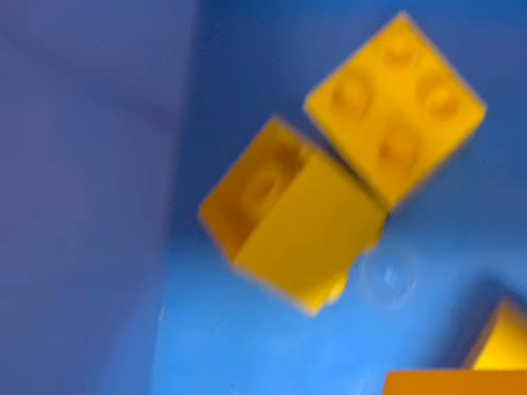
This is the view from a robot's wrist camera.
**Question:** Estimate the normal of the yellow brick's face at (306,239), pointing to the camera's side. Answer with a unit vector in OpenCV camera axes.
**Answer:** (-0.15, 0.16, -0.98)

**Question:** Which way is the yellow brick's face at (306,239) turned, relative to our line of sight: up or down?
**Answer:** Down.

